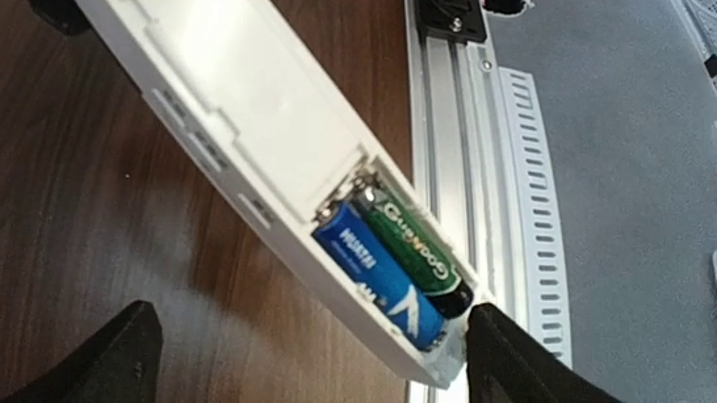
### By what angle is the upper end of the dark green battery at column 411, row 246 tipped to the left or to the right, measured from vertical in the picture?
38° left

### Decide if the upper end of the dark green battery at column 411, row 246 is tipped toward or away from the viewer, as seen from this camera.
toward

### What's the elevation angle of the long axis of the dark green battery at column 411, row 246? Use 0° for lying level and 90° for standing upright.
22°

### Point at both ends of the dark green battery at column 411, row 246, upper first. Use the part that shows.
column 358, row 179 and column 463, row 312

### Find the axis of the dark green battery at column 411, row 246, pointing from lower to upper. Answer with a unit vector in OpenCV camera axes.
(-0.59, -0.75, -0.29)

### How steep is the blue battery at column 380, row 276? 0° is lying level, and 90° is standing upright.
26°

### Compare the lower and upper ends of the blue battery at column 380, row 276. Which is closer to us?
upper

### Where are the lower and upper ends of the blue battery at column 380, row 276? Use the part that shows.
column 437, row 341 and column 324, row 211

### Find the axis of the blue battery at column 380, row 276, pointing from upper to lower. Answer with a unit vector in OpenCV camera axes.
(0.58, 0.72, 0.38)

